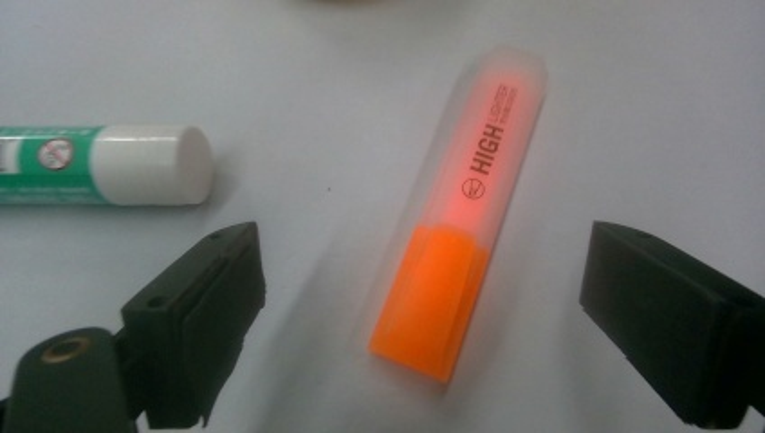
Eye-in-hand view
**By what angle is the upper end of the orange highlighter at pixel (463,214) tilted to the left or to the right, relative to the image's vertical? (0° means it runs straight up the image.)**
20° to the right.

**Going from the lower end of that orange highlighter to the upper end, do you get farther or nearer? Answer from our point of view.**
Farther.

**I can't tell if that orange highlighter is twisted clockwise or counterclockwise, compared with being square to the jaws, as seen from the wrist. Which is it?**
Clockwise.

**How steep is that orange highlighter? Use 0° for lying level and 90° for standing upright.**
1°.

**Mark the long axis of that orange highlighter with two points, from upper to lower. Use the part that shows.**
(521,51) and (406,366)

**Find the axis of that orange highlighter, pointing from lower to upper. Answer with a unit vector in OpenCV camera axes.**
(0.38, -0.85, 0.36)

